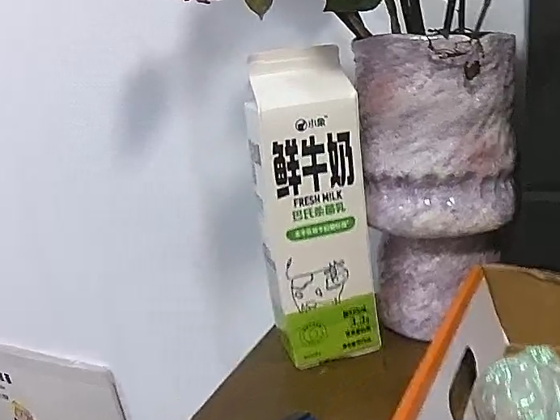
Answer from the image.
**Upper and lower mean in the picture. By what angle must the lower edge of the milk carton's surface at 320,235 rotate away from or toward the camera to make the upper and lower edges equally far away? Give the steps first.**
Normal (right, down, forward): (0.18, 0.22, -0.96)
Result: turn it toward the camera by 16°

